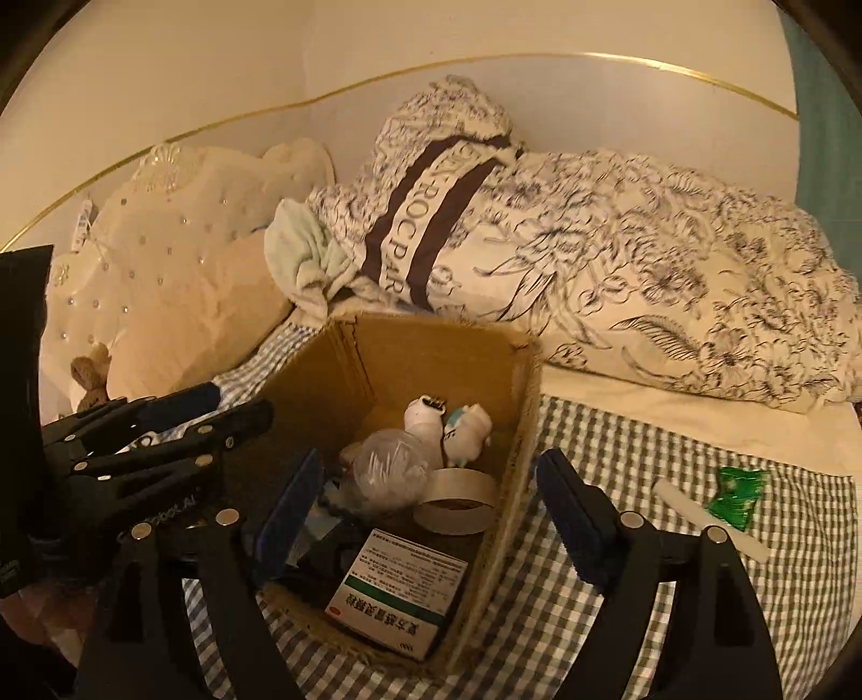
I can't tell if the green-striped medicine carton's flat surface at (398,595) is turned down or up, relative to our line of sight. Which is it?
Up
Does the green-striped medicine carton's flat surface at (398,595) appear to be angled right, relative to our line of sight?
No
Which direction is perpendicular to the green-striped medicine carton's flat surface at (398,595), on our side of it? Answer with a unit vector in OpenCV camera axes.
[-0.15, -0.79, -0.60]
